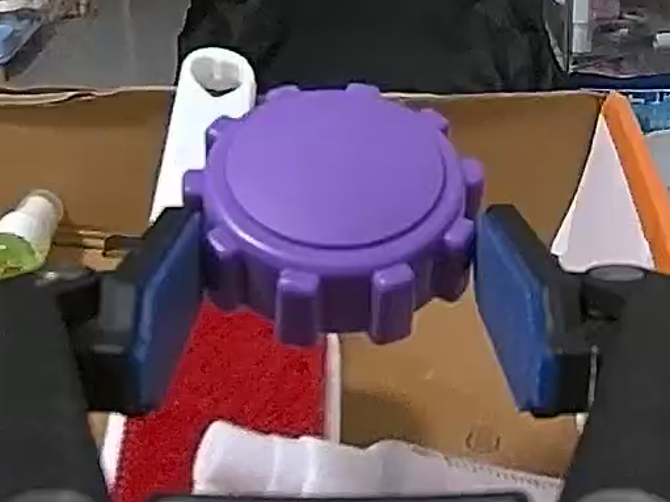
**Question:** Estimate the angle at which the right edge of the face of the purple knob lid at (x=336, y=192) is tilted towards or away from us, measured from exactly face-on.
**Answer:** away from us by 4°

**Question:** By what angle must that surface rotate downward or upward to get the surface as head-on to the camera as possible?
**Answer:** turn it downward by 43°

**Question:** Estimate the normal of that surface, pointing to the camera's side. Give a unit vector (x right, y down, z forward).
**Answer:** x=0.05, y=-0.63, z=-0.77

